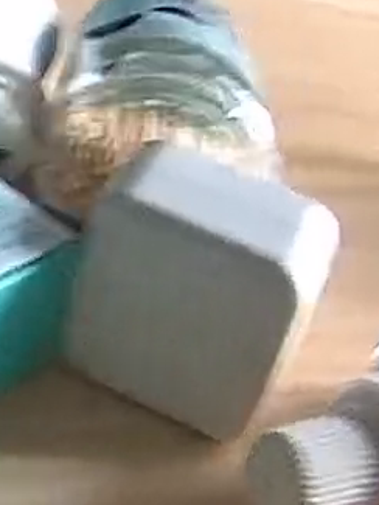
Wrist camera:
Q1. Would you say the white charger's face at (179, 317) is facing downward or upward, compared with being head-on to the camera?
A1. Down

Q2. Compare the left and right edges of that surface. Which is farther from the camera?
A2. Left

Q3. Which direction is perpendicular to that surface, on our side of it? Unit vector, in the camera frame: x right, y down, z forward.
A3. [-0.29, 0.44, -0.85]

